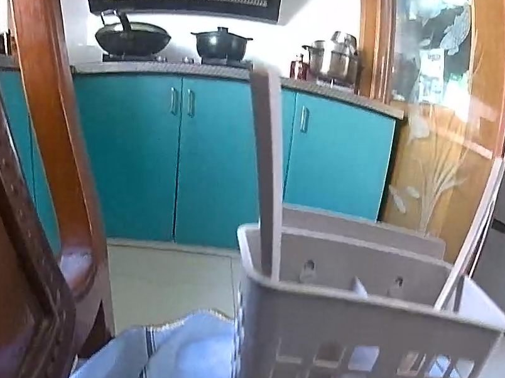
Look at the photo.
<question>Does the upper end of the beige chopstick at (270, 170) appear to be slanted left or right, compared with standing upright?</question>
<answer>Left.</answer>
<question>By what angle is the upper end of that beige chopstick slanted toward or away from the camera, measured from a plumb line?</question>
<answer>16° toward.</answer>
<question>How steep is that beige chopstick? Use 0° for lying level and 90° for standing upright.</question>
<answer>72°.</answer>
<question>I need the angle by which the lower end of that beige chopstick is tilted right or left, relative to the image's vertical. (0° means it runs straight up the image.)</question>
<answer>1° right.</answer>
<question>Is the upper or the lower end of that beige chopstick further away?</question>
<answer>Lower.</answer>
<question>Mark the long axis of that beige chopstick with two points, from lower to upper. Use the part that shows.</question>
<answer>(269, 278) and (264, 64)</answer>
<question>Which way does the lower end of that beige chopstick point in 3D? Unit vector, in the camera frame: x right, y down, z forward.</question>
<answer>(0.01, 0.88, 0.48)</answer>
